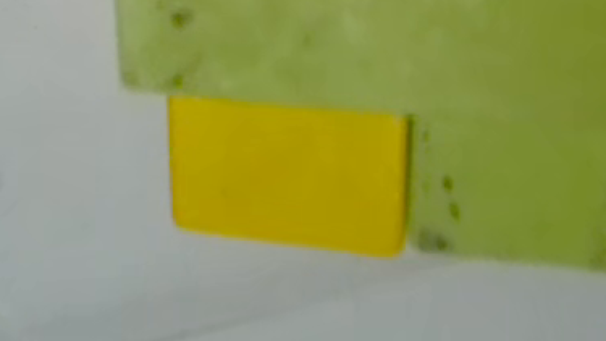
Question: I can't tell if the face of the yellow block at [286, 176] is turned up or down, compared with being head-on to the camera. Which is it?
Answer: down

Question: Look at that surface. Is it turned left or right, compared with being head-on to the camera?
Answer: left

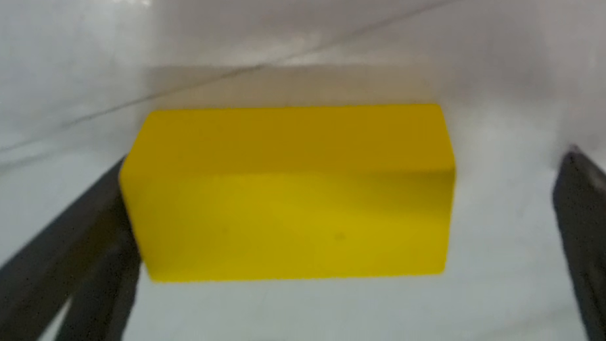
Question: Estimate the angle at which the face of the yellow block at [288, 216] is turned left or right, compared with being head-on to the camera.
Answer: left by 6°

